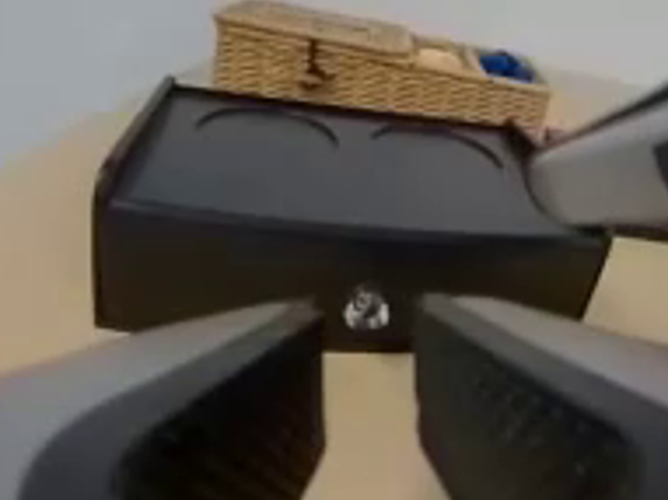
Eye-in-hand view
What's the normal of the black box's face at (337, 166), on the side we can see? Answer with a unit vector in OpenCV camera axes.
[0.18, -0.79, -0.59]
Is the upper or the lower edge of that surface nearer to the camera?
the lower edge
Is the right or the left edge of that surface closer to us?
the left edge
